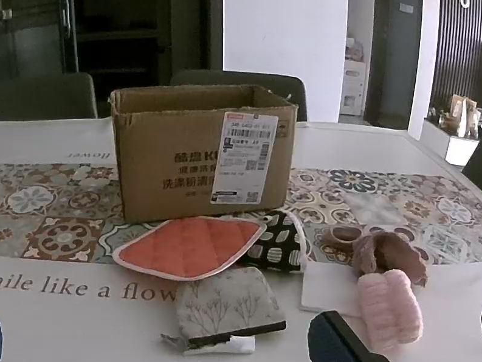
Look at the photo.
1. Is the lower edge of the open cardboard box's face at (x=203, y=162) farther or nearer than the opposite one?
Farther.
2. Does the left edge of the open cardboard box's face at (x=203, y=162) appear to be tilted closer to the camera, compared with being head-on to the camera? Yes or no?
Yes.
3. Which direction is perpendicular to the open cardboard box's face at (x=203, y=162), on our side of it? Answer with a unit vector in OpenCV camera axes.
x=0.33, y=0.45, z=-0.83
